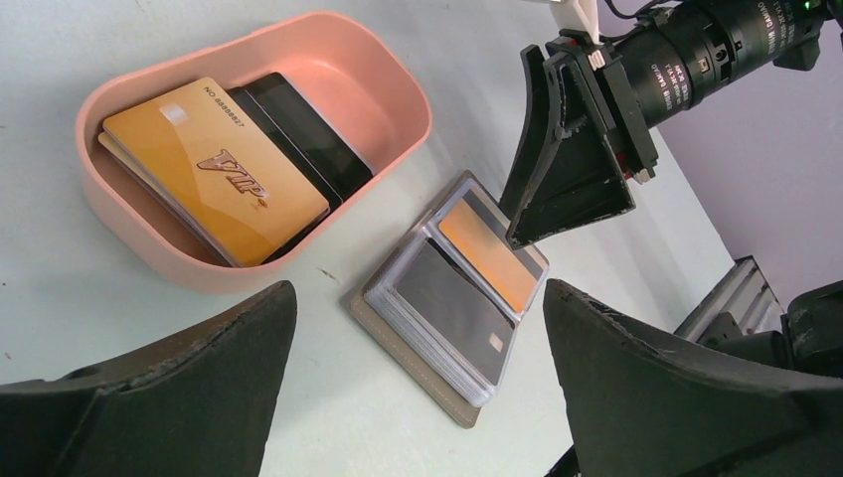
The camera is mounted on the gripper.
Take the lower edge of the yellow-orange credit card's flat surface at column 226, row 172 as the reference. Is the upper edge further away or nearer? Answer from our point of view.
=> further away
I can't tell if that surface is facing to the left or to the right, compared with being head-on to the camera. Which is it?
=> right
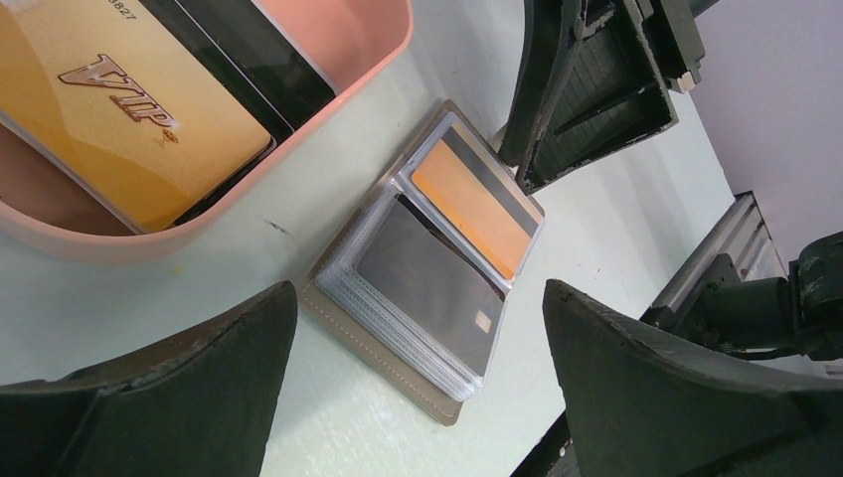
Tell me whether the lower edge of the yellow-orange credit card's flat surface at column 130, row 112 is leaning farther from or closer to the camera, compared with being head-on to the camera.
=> closer
